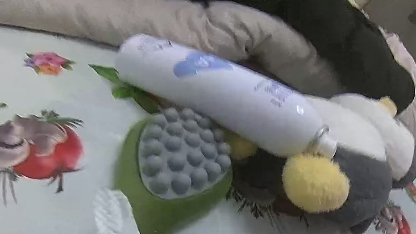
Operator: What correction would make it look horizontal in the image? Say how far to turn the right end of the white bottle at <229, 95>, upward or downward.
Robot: Turn it 25 degrees upward.
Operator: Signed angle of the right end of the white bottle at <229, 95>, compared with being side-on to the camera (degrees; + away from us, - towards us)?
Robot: -26
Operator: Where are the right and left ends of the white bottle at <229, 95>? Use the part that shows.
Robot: <335, 153> and <118, 52>
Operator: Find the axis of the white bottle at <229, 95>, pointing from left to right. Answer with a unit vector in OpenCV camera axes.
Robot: (0.81, 0.42, -0.41)
